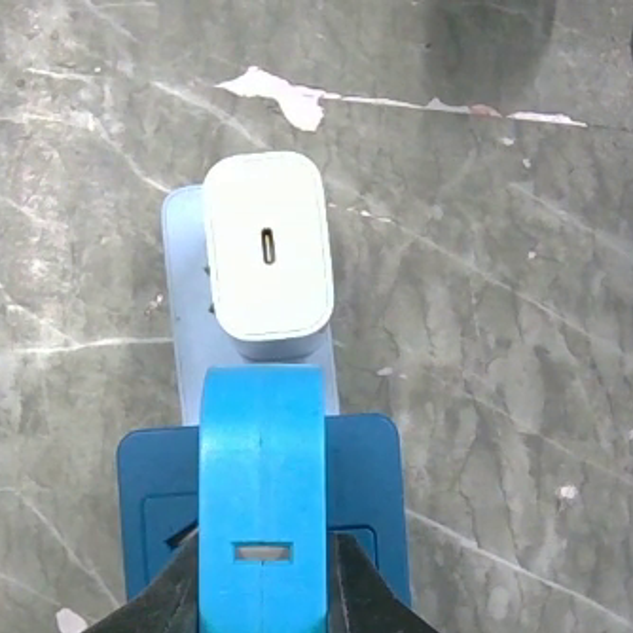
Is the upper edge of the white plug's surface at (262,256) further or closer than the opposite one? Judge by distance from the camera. further
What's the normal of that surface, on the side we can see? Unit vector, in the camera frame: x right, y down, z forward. x=0.01, y=-0.16, z=-0.99
